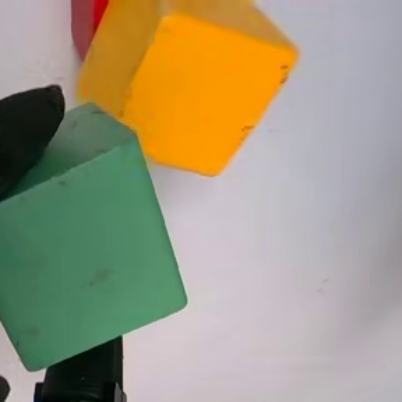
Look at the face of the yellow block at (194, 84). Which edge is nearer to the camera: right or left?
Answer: The left edge.
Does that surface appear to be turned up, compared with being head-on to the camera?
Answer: No.
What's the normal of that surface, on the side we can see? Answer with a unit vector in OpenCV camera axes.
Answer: x=0.29, y=0.62, z=-0.72
